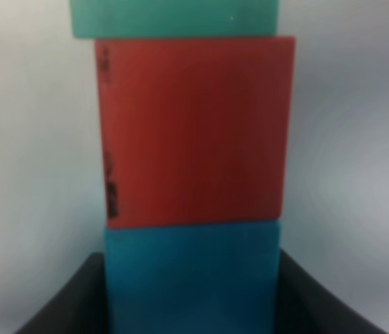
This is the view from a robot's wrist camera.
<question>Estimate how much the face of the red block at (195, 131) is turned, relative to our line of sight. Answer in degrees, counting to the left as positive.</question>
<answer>-10</answer>
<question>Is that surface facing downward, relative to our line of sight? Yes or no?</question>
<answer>Yes.</answer>
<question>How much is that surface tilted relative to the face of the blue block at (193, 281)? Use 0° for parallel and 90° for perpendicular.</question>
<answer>3 degrees.</answer>
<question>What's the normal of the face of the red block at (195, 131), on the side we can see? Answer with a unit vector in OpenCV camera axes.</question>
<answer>[0.17, 0.27, -0.95]</answer>
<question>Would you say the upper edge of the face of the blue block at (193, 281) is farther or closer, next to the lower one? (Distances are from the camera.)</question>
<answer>Closer.</answer>
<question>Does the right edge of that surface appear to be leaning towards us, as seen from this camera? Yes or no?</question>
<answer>No.</answer>
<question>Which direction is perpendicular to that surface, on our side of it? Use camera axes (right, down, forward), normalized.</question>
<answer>[0.17, 0.22, -0.96]</answer>
